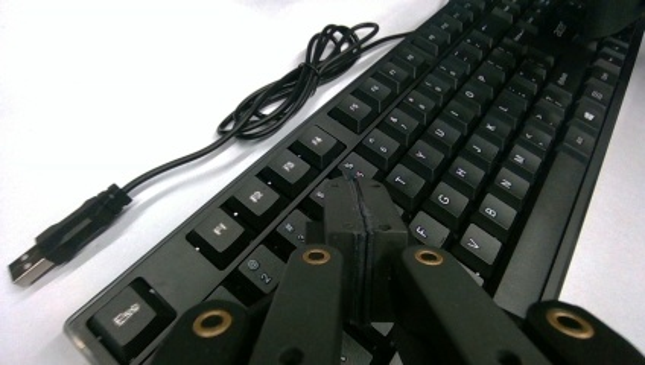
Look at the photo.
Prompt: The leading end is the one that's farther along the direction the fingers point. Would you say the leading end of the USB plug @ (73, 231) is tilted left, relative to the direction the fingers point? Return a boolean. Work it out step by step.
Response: Ends: right (123, 191); left (13, 280)
Axis, left to right (right, down, forward): (0.61, -0.69, 0.39)
Fingers: (0.00, -0.30, 0.95)
Result: False

